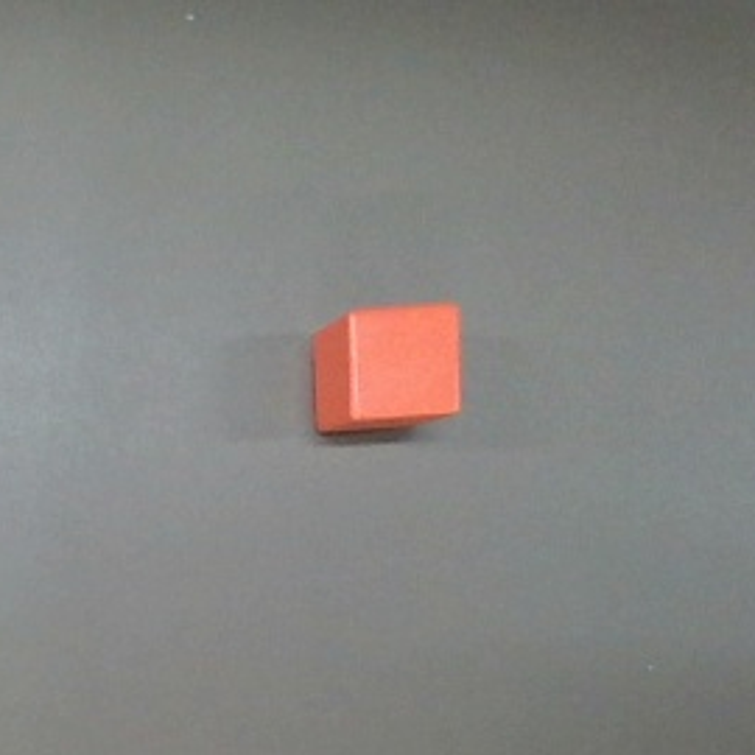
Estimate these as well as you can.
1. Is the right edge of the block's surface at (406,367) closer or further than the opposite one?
Further
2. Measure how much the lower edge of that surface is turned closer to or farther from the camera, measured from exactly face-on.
7° closer to the camera
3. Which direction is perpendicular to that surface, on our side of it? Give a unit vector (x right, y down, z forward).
(0.29, -0.10, -0.95)
